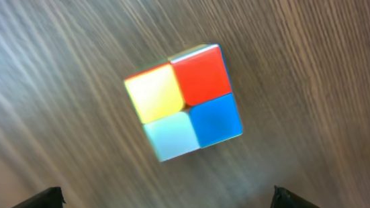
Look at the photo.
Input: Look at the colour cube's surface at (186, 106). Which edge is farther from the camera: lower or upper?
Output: The lower edge.
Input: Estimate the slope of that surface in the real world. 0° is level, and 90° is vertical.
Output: 1 deg.
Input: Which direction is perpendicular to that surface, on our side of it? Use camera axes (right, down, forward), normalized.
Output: [0.09, 0.23, -0.97]
